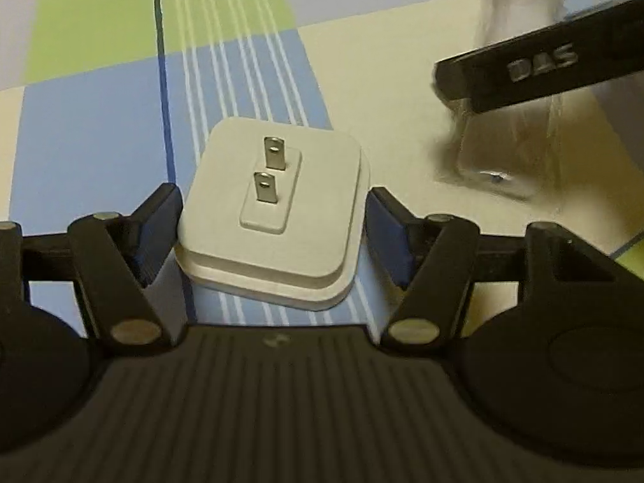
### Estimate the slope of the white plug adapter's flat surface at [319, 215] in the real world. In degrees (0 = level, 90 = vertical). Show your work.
Normal (right, down, forward): (0.10, -0.28, -0.96)
Up: (0.07, -0.36, -0.93)
Result: 5°

